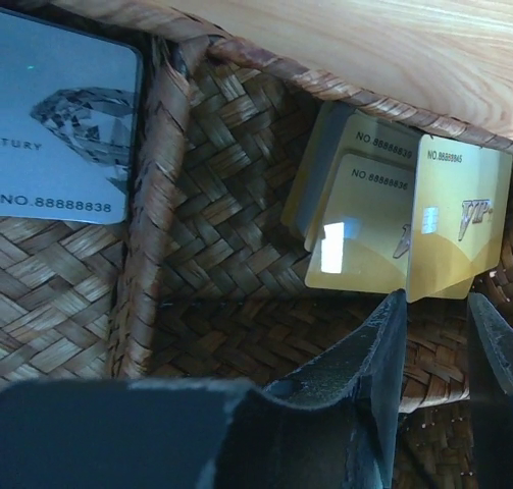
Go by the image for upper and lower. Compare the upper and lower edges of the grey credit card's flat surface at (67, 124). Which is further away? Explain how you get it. Normal (right, down, forward): [0.22, 0.36, -0.91]
Result: the lower edge
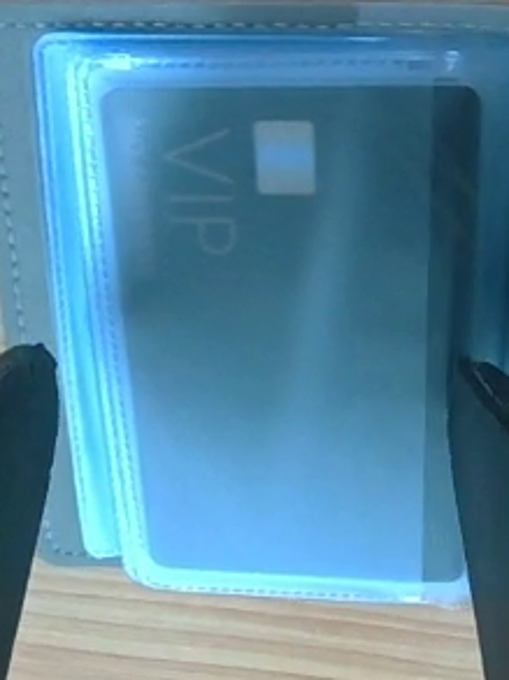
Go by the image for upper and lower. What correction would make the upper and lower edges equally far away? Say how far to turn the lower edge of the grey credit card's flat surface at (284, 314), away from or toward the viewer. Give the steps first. Normal (right, down, forward): [-0.18, 0.45, -0.87]
Result: turn it 26° toward the viewer
